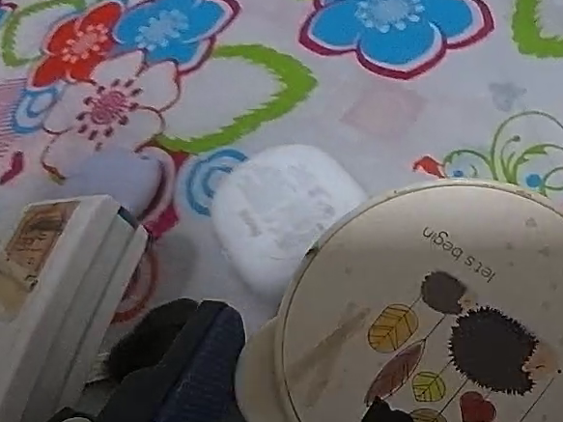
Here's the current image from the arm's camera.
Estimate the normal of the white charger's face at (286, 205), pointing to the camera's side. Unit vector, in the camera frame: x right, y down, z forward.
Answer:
[-0.27, -0.56, -0.79]
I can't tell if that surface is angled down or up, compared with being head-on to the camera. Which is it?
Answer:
Up.
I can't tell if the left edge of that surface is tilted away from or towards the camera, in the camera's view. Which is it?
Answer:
Away.
